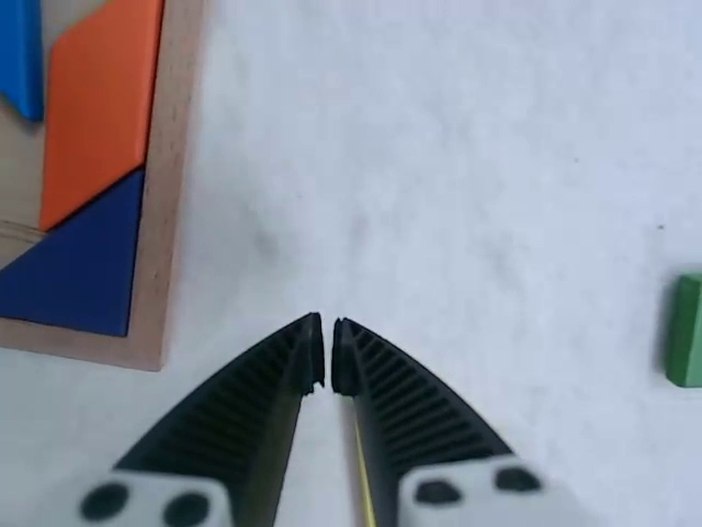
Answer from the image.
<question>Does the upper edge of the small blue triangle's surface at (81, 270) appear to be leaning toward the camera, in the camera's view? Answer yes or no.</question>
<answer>Yes</answer>
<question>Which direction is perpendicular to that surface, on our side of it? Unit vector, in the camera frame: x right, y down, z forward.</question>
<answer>[-0.04, 0.22, -0.97]</answer>
